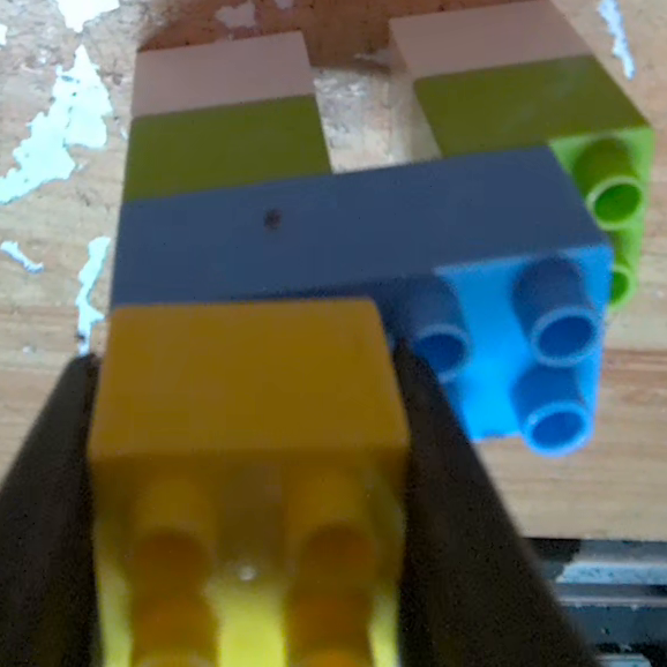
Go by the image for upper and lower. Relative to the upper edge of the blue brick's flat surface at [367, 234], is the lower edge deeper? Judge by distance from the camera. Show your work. Normal (right, down, forward): x=-0.04, y=-0.63, z=-0.78
Result: no
